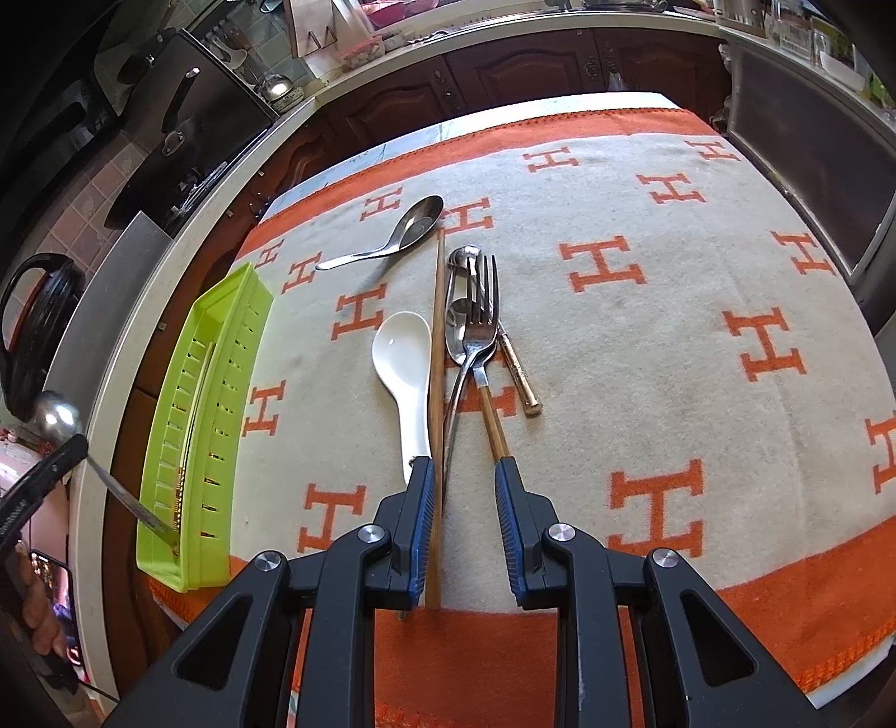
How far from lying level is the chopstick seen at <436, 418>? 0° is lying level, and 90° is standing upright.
3 deg.
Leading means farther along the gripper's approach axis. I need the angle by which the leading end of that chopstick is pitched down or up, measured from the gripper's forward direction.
Up by 52 deg.
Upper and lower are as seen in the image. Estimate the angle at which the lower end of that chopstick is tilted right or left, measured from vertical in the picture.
Left by 1 deg.
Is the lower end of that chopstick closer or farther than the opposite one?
Closer.
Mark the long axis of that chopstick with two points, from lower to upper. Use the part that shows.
<438, 608> and <441, 226>
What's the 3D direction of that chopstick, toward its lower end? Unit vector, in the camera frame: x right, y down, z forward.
(0.00, 0.89, -0.46)
